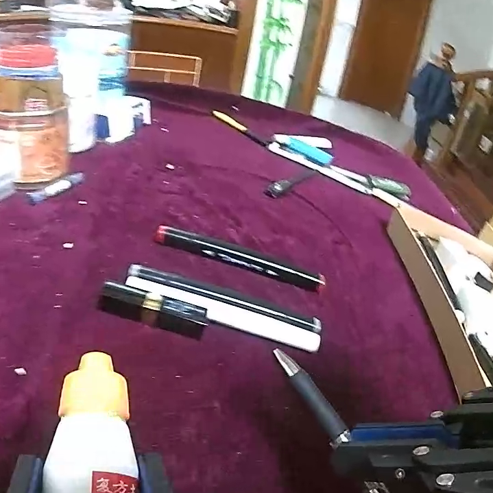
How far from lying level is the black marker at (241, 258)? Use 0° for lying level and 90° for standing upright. 0°
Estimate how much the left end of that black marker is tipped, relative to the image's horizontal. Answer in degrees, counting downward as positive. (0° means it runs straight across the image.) -18
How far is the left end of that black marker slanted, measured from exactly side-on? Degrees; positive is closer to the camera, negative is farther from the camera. 5
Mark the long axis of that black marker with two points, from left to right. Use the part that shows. (156, 233) and (323, 287)
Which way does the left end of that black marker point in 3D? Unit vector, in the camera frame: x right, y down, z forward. (-0.95, -0.29, -0.09)
